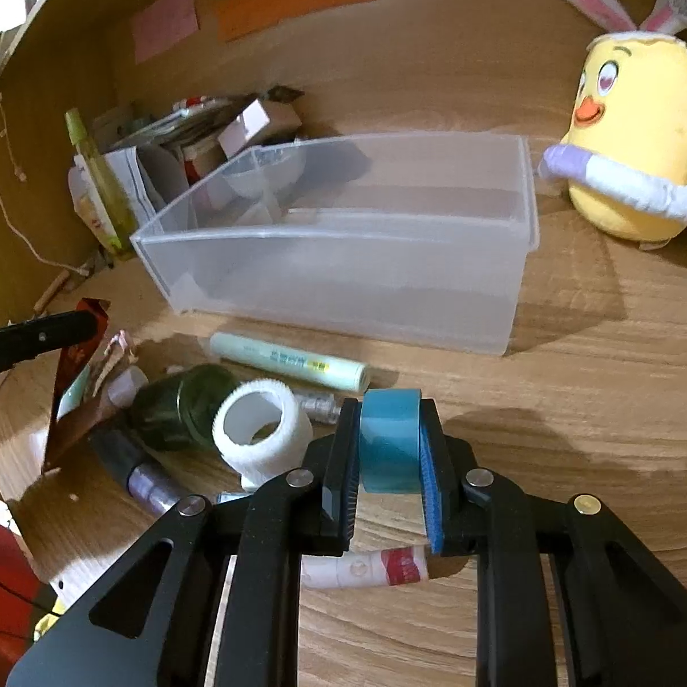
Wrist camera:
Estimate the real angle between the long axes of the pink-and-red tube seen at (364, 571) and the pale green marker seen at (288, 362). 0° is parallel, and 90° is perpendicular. 28 degrees
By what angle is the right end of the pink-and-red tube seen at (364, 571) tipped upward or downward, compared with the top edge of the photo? upward by 5 degrees
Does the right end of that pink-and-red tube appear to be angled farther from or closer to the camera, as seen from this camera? closer to the camera
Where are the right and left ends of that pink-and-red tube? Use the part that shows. (427, 563) and (300, 573)
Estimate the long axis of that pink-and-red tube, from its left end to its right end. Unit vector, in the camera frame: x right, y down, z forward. [0.97, -0.17, -0.16]
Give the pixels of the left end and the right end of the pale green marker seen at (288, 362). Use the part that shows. (207, 338) and (369, 384)
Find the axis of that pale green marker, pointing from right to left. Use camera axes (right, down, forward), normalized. [-0.87, -0.19, 0.45]
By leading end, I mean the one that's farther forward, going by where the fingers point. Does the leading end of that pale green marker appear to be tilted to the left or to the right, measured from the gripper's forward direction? to the left
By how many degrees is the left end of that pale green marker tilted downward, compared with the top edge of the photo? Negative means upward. -16
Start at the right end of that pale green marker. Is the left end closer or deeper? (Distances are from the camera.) deeper
